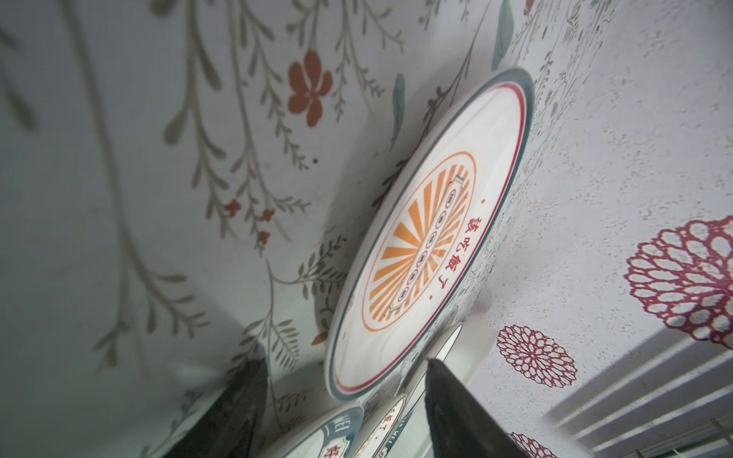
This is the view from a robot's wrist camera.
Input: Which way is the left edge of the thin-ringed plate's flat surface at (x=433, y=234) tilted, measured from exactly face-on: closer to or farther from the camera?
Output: closer to the camera
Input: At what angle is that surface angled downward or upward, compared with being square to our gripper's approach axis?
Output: 12° downward
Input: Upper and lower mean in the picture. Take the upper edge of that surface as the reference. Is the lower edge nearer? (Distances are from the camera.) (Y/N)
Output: N
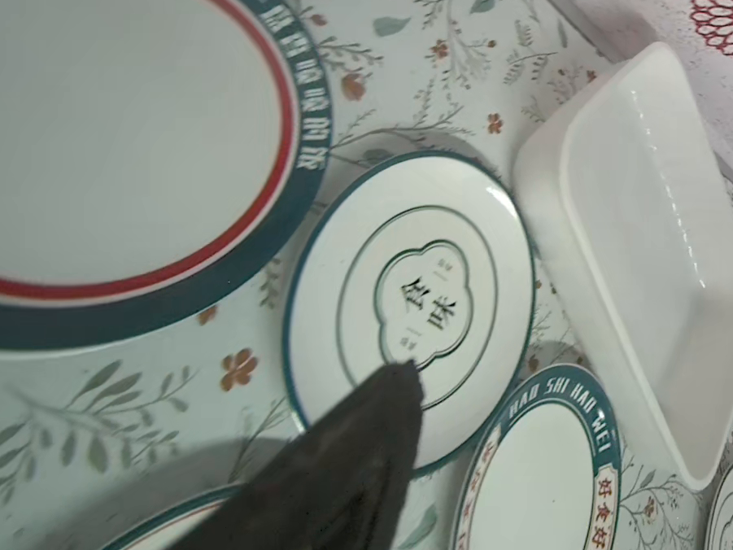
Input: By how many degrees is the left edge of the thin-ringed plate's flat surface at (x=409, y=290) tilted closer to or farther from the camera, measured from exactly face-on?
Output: 37° closer to the camera
